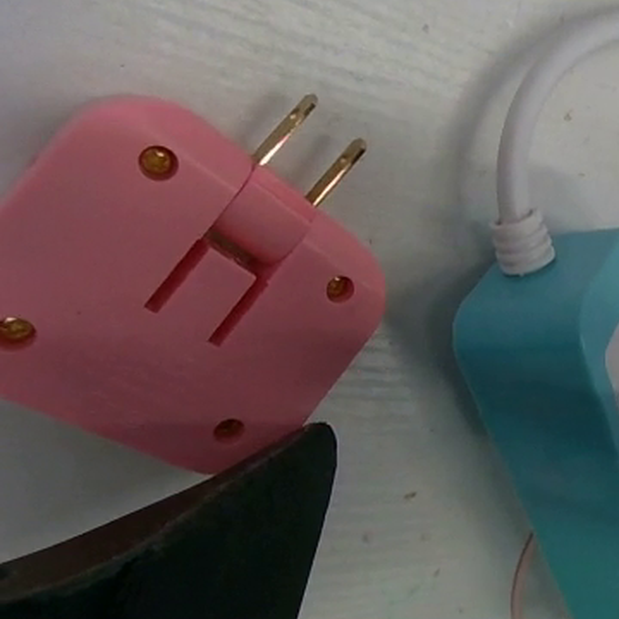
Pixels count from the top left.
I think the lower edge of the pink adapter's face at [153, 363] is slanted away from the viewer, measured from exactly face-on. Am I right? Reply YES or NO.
YES
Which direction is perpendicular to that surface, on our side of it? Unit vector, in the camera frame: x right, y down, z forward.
(0.23, 0.36, -0.90)
